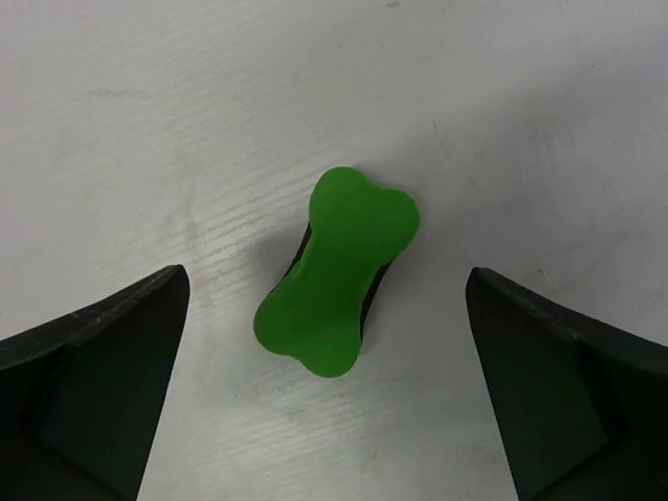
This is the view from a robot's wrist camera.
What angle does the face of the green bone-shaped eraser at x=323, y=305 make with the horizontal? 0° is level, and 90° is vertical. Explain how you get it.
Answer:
Normal (right, down, forward): [-0.08, 0.17, -0.98]
Up: [-0.12, 0.10, -0.99]
Result: 5 degrees
